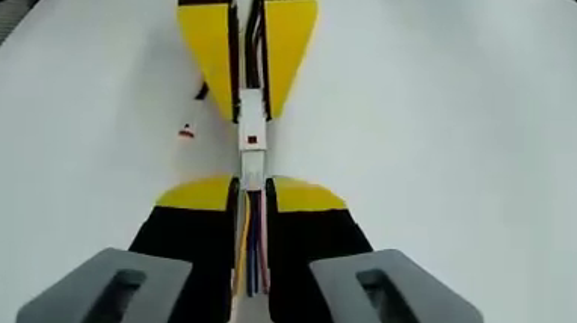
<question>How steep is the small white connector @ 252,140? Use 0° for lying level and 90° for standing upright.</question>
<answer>35 degrees.</answer>
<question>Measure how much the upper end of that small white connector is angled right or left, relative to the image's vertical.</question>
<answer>2 degrees left.</answer>
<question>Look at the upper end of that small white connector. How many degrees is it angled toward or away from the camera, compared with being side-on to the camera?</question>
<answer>6 degrees toward the camera.</answer>
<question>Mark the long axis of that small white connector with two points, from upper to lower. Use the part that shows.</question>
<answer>251,89 and 253,190</answer>
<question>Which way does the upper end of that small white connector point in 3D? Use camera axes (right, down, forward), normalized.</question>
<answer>x=-0.03, y=-0.98, z=-0.18</answer>
